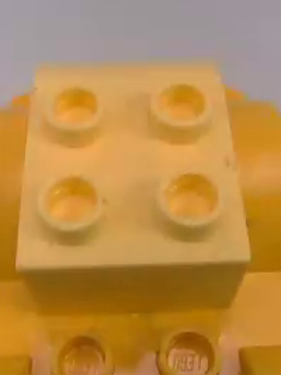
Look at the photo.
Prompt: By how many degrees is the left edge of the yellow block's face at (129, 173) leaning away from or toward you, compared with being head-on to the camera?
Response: 0°

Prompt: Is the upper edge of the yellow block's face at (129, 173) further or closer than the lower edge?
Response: Further

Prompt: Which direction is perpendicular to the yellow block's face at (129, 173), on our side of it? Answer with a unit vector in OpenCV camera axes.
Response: x=0.02, y=-0.46, z=-0.89

